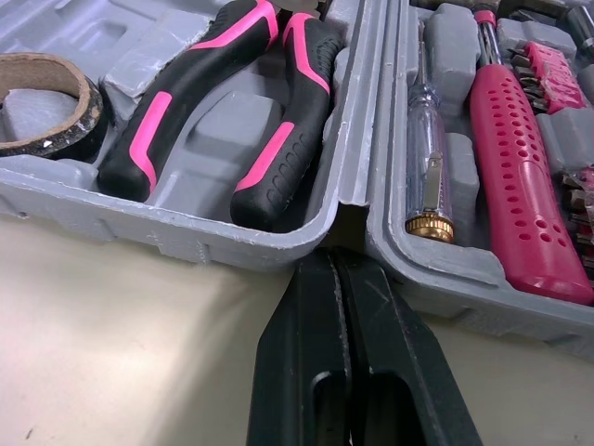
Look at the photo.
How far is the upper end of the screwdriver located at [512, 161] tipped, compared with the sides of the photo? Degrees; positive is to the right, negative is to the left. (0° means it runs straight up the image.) -14
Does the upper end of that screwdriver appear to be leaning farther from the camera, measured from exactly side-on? yes
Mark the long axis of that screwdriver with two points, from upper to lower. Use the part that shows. [476, 13] and [547, 307]
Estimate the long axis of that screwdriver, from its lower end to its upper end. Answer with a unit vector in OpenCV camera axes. (0.18, -0.79, 0.58)
